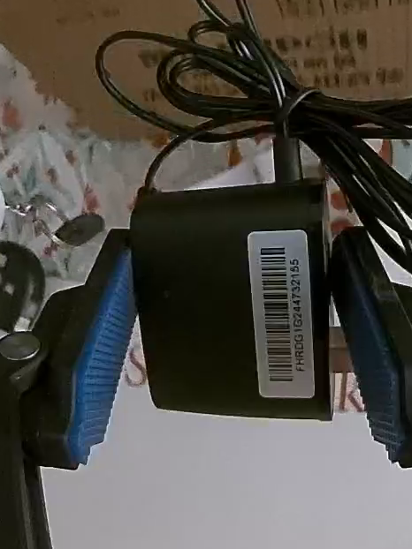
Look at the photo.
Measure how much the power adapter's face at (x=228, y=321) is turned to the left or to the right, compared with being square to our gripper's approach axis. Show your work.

Normal (right, down, forward): [-0.25, 0.34, -0.91]
Fingers: [0.05, -0.54, 0.84]
Result: left by 12 degrees

